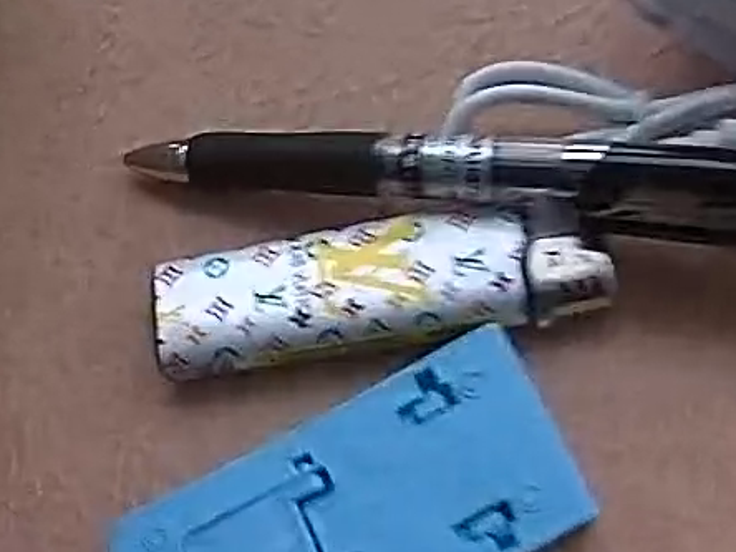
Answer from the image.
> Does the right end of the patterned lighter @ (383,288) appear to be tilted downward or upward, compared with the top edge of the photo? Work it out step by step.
Ends: right (612,251); left (152,325)
Result: up
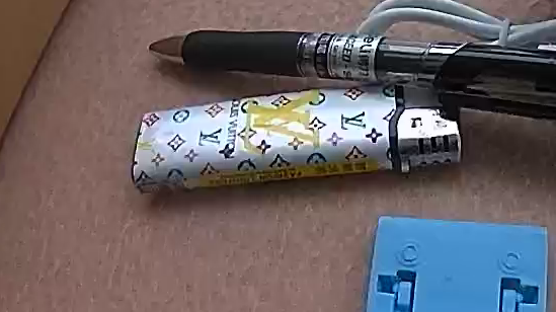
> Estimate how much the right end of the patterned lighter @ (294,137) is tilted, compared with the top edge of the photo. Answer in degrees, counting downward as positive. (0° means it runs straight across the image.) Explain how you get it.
Ends: right (458,124); left (130,153)
Result: -5
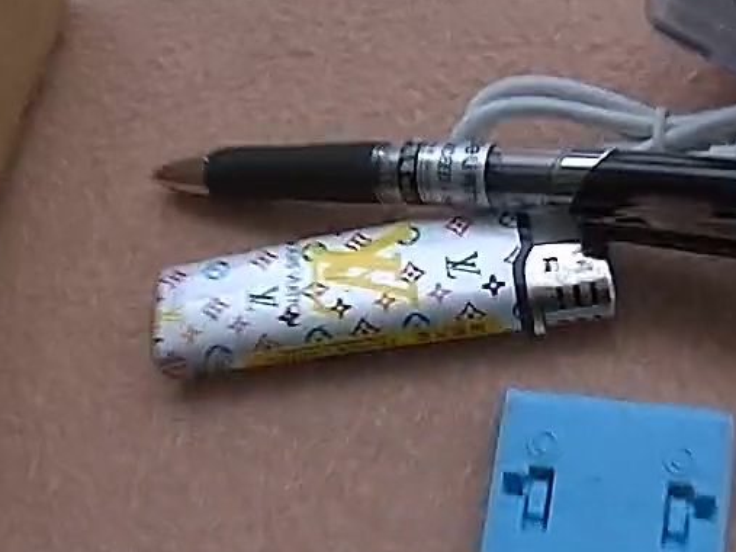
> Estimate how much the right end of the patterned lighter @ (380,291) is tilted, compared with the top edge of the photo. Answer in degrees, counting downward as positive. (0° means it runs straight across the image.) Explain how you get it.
Ends: right (611,264); left (148,326)
Result: -8
